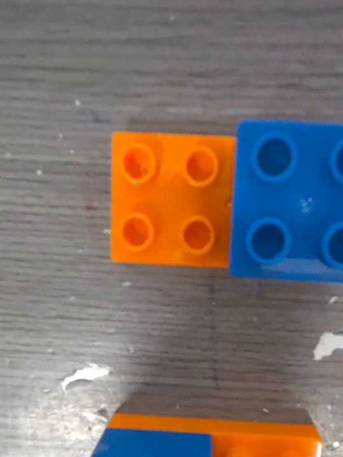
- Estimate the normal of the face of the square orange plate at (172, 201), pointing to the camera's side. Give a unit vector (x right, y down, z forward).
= [-0.16, 0.03, -0.99]
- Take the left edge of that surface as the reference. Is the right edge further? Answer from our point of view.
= No
